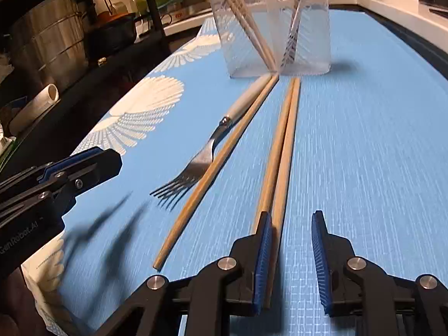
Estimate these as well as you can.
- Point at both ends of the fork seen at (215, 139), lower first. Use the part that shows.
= (167, 208) and (268, 73)
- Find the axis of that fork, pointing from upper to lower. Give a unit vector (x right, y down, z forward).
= (-0.48, 0.75, -0.45)
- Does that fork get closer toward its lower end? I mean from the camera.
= Yes.
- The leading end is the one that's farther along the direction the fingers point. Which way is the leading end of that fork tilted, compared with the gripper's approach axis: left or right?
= Right.
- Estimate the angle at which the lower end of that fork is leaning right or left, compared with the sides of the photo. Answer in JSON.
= {"direction": "left", "degrees": 37}
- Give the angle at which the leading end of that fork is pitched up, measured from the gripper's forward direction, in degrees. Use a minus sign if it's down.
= 37
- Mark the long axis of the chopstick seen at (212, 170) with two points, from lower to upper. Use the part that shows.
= (156, 269) and (278, 75)
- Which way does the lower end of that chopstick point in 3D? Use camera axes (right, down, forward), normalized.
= (-0.43, 0.71, -0.56)
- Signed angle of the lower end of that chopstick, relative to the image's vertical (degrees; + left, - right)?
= 32
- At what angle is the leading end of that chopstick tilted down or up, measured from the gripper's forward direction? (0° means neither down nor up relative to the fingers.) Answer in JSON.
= {"direction": "up", "degrees": 31}
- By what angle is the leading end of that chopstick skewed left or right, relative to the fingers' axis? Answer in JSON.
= {"direction": "right", "degrees": 17}
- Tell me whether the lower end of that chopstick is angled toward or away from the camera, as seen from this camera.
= Toward.
